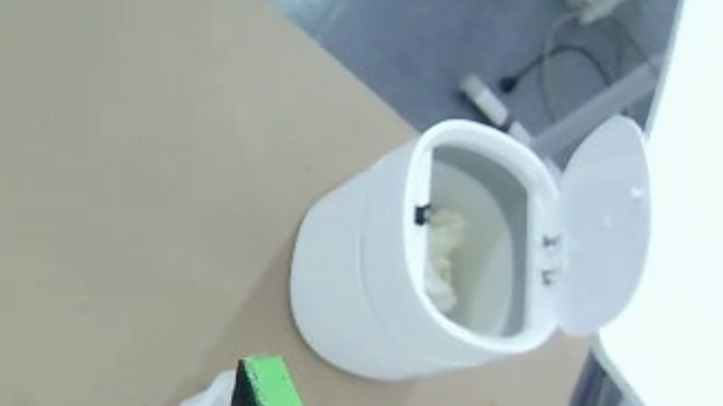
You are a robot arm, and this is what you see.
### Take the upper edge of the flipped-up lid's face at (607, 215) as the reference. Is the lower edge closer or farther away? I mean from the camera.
closer

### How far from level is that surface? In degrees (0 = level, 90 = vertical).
72°

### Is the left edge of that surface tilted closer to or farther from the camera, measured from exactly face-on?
farther

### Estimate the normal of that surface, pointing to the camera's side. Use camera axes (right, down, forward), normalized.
(-0.97, -0.10, -0.22)

